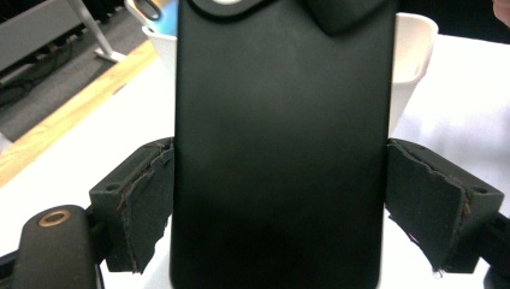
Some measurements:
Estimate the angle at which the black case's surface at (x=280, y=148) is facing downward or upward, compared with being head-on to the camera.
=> Downward by 1°
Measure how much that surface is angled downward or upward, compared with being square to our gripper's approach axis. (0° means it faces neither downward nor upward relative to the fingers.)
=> Upward by 18°
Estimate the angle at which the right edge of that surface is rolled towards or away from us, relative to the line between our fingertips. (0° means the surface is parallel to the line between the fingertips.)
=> Towards us by 3°
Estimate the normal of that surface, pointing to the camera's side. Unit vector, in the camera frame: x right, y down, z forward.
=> x=-0.04, y=-0.01, z=-1.00
